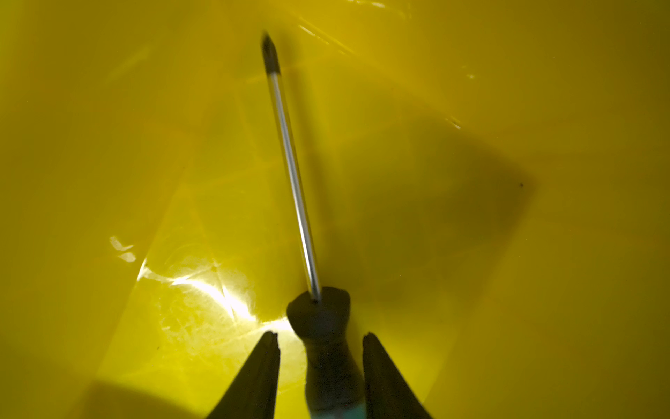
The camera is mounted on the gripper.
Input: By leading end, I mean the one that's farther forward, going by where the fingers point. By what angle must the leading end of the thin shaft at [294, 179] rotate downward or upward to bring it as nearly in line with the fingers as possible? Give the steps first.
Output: Ends: upper [266, 35]; lower [318, 303]
Axis, lower to upper (right, down, forward): [-0.18, -0.97, -0.16]
Fingers: [-0.02, -0.45, 0.89]
Result: Turn it 73° down.
